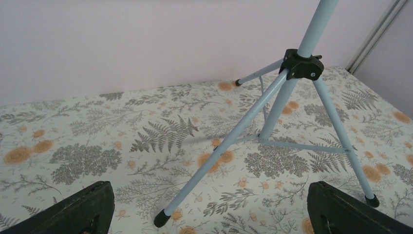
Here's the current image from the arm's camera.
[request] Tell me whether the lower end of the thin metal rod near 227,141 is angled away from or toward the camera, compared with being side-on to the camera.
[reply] away
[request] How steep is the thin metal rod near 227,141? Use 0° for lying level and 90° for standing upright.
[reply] 45°
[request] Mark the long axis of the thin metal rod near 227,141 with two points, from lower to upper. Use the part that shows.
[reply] 165,214 and 288,70
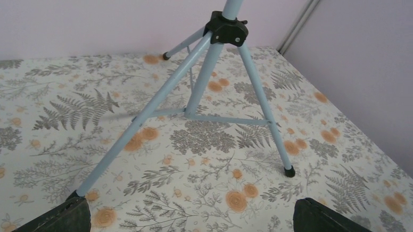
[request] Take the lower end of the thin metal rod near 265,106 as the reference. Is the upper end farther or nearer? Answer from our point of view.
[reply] nearer
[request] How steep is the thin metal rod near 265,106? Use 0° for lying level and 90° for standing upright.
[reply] 45°
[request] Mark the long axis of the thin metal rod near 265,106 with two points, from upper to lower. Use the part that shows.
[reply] 241,43 and 288,169
